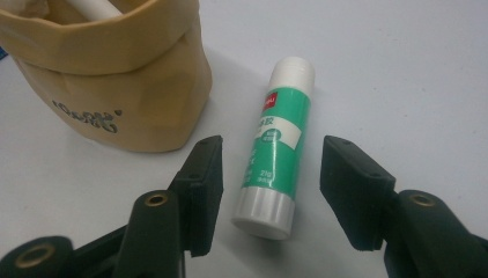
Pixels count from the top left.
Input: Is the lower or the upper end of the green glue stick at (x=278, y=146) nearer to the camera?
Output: the lower end
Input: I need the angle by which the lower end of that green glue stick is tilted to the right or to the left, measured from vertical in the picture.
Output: to the left by 12 degrees
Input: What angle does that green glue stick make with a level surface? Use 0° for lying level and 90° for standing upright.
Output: 1 degree
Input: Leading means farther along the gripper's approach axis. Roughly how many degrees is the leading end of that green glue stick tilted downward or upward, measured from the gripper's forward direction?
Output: upward by 41 degrees
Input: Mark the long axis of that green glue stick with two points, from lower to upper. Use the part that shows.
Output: (x=259, y=236) and (x=297, y=57)
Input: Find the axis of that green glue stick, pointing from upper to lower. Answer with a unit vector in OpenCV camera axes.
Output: x=-0.25, y=0.83, z=-0.51
